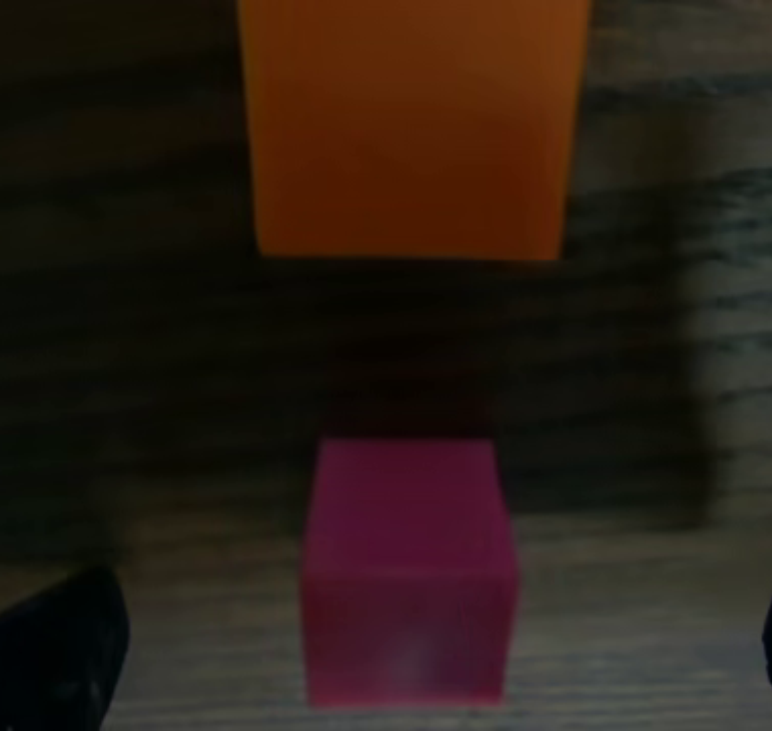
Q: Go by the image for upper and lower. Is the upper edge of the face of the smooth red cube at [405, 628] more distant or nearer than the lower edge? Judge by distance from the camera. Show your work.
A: Normal (right, down, forward): x=-0.02, y=0.43, z=-0.90
Result: nearer
